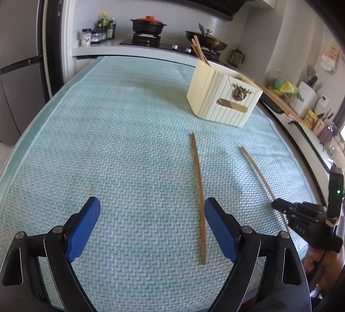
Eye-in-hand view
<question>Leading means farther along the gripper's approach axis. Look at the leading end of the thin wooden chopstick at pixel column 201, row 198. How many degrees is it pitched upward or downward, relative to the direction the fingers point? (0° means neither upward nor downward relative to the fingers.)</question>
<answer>up by 34°</answer>
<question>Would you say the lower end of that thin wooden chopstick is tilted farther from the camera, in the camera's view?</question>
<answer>no</answer>
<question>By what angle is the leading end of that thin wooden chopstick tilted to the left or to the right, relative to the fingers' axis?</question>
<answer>right by 7°</answer>
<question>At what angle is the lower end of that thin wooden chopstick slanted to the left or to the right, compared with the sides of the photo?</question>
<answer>right by 5°</answer>
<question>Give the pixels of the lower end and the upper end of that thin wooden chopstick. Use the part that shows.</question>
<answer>column 203, row 264 and column 192, row 132</answer>
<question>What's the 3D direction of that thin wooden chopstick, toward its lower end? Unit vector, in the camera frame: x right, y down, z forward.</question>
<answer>[0.00, 0.74, -0.68]</answer>
